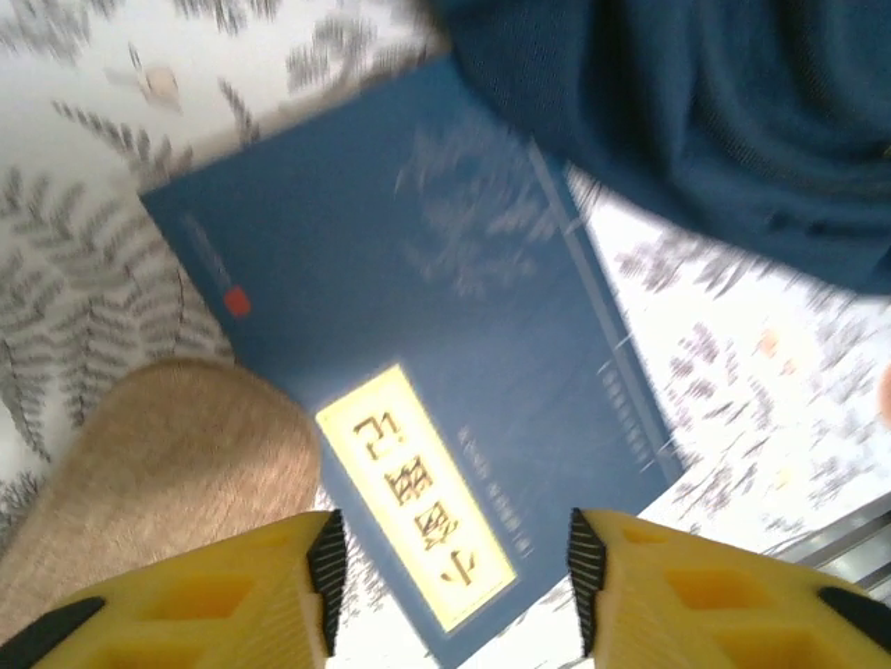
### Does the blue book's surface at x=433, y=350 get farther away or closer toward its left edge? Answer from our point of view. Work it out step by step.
Normal (right, down, forward): [0.36, 0.08, -0.93]
Result: Closer

